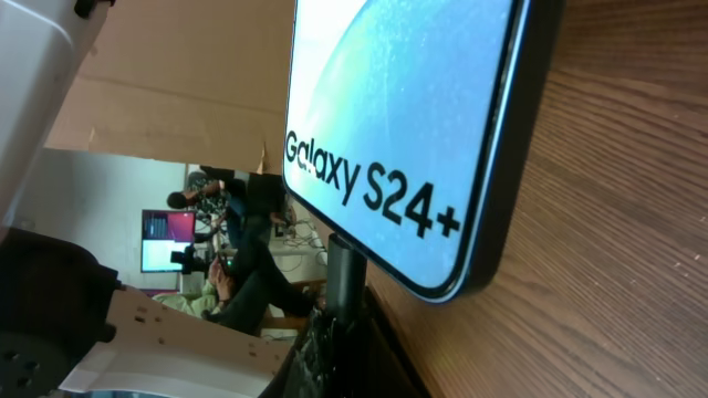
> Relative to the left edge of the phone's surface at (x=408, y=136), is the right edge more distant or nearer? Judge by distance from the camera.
Nearer
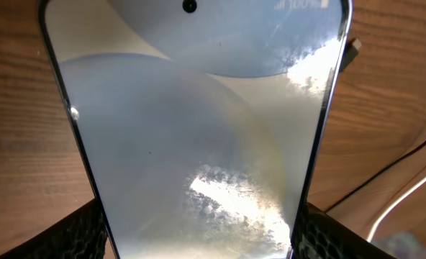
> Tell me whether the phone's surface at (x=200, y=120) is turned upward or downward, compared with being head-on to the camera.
Downward
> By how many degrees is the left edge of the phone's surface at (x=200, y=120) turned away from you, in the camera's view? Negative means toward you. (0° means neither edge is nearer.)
3
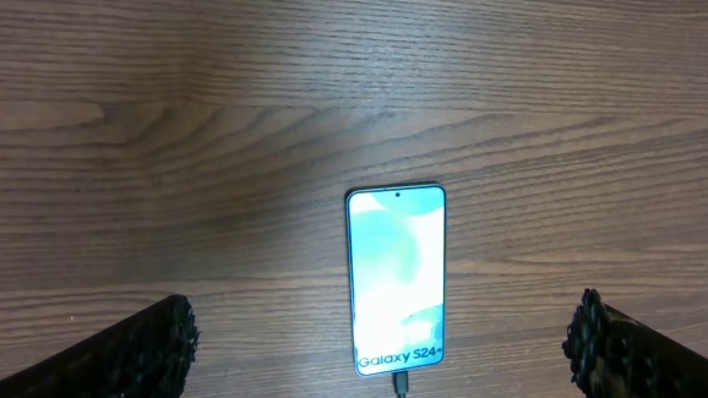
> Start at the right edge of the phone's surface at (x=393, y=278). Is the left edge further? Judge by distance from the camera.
No
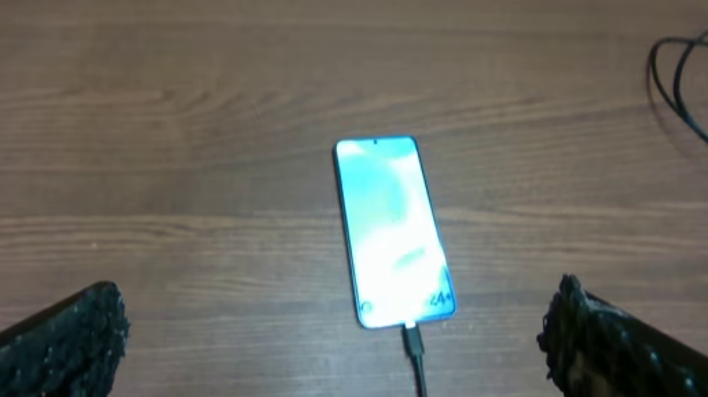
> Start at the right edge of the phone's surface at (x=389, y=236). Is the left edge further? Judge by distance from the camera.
No
